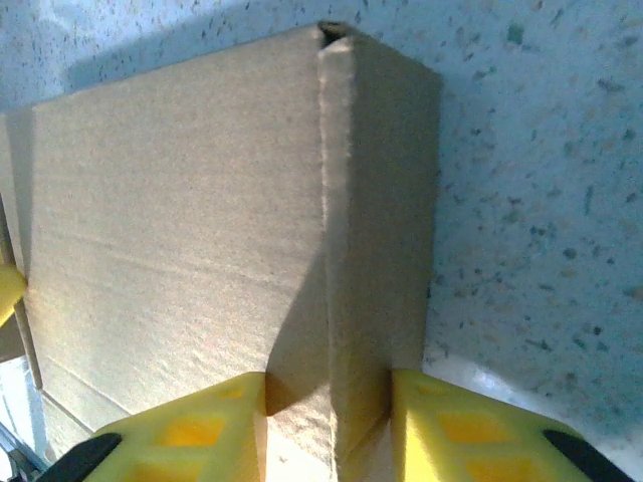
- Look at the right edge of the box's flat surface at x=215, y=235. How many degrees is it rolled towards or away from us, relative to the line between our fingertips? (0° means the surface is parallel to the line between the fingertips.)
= 36° towards us
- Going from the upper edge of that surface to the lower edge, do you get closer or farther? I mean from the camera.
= farther
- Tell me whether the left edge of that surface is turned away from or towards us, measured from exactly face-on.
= away from us
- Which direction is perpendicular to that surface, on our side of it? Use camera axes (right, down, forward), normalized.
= (-0.60, 0.18, -0.78)
